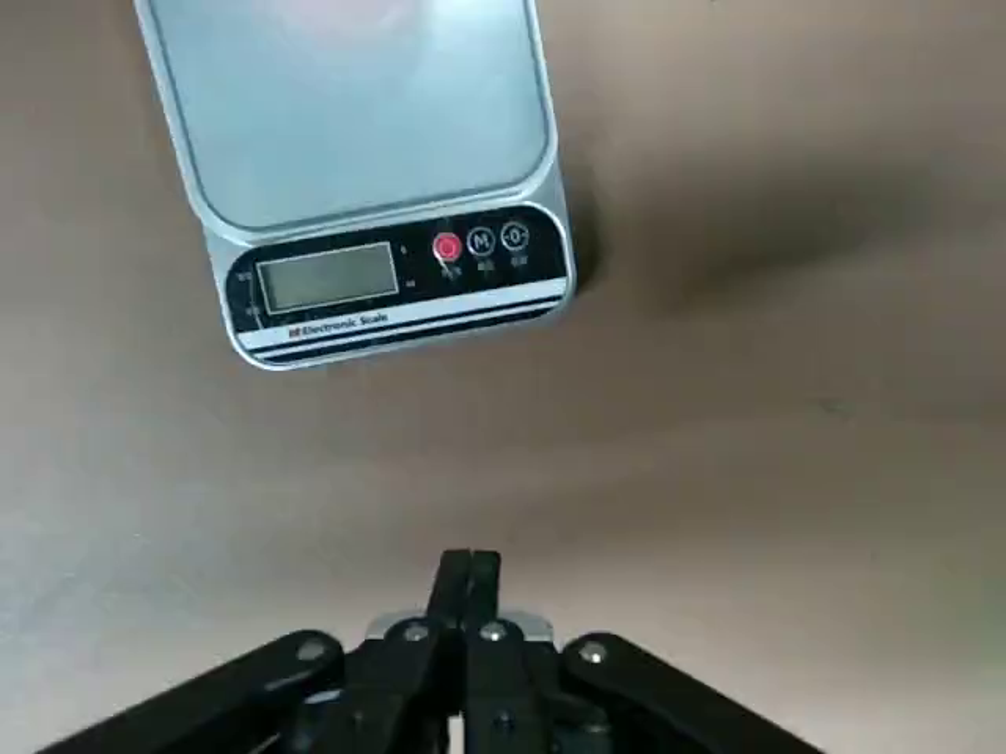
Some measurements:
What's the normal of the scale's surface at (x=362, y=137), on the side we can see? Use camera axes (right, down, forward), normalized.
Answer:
[0.13, 0.12, -0.98]
